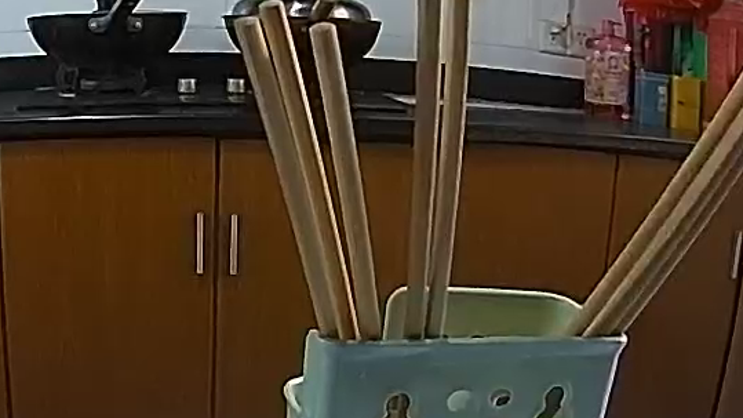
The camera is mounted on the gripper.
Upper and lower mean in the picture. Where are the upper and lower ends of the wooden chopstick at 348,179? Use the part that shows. 320,22 and 371,338
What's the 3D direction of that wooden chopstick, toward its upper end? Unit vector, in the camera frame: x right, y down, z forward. x=-0.11, y=-0.82, z=-0.56
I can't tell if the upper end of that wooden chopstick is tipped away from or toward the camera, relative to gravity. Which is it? Toward.
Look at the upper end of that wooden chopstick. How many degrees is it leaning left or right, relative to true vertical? 11 degrees left.
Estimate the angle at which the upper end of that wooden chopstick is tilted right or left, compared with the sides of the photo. 9 degrees left.
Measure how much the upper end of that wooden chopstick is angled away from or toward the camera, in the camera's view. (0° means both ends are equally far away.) 33 degrees toward.
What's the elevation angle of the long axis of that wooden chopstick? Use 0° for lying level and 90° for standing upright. 64 degrees.
